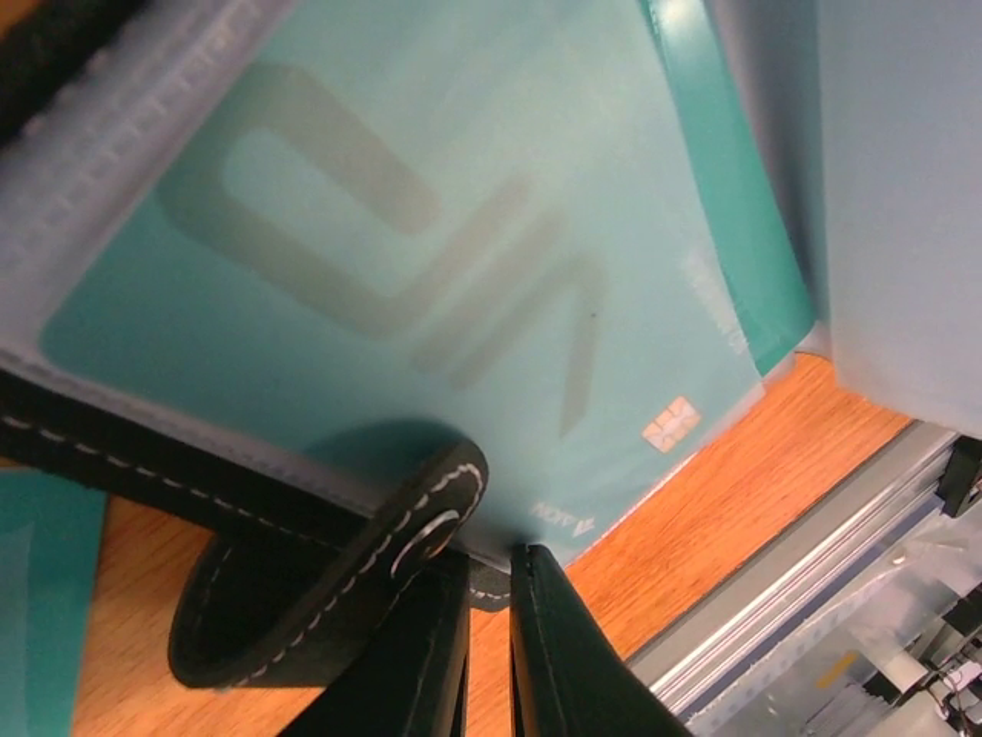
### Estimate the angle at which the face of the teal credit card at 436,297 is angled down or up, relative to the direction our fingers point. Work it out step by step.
Normal (right, down, forward): (0.53, 0.47, -0.70)
Fingers: (0.01, -0.44, 0.90)
Result: 8° down

